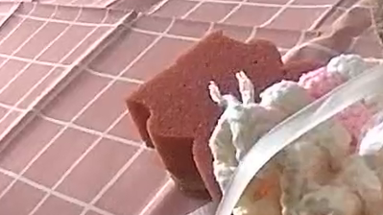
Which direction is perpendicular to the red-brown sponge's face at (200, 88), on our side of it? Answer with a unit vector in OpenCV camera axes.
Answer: (-0.36, -0.76, -0.54)
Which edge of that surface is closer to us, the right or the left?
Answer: right
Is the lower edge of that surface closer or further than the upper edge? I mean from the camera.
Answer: closer
